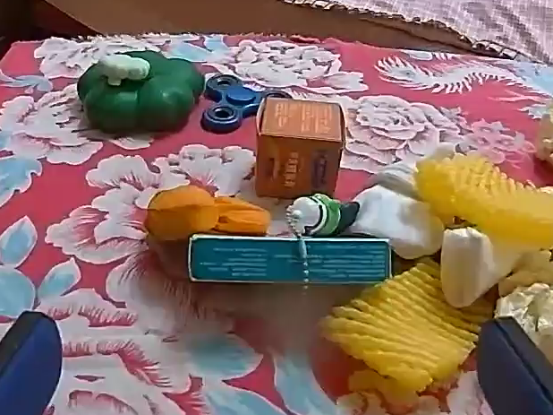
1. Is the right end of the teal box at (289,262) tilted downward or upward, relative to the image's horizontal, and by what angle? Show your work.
Ends: right (392,264); left (186,258)
Result: 2° down.
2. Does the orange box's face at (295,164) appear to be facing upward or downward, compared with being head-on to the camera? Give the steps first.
Normal (right, down, forward): [-0.07, 0.61, -0.79]
Result: Down.
